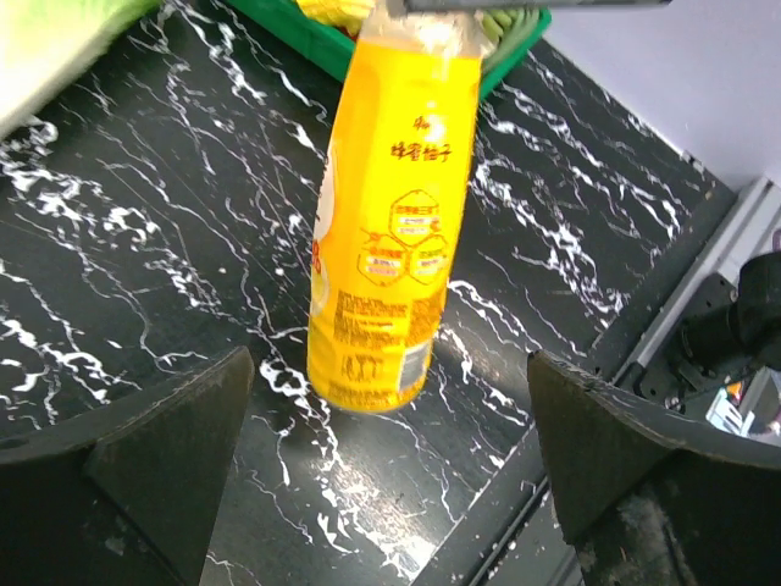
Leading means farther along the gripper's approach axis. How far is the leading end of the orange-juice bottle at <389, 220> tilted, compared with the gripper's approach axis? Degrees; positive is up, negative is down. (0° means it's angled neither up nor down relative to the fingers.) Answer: 70
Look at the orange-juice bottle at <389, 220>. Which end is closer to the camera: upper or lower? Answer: the upper end
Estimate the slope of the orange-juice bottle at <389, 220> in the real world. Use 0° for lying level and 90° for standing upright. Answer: 53°
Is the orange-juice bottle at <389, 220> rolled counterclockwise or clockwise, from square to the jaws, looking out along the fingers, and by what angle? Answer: clockwise by 10°
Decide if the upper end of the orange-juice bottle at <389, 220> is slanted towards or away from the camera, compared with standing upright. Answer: away from the camera
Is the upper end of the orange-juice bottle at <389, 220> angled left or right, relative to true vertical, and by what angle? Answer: left by 16°
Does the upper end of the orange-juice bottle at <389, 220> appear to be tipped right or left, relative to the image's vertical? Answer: right
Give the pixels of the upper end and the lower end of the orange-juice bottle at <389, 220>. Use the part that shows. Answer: <427, 6> and <356, 410>
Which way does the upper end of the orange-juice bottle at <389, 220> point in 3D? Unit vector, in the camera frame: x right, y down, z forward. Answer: [0.17, -0.86, -0.48]
